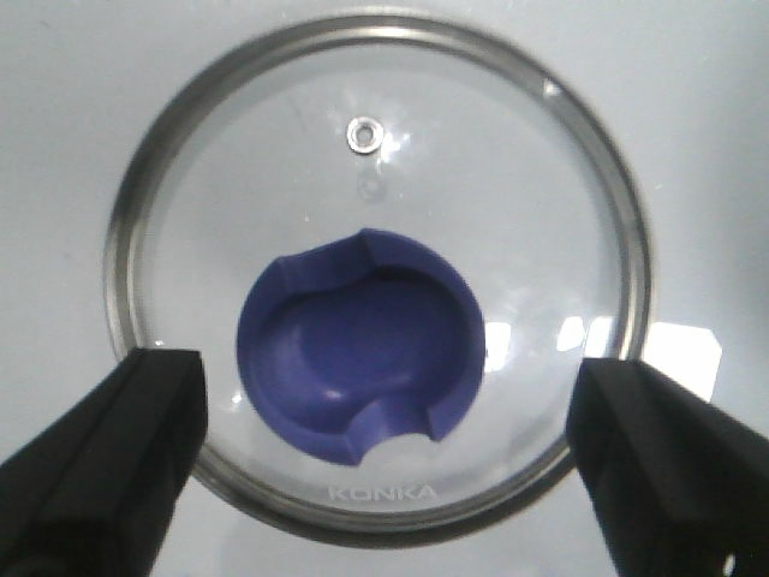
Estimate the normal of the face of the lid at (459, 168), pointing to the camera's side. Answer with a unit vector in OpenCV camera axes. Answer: [-0.05, 0.23, -0.97]
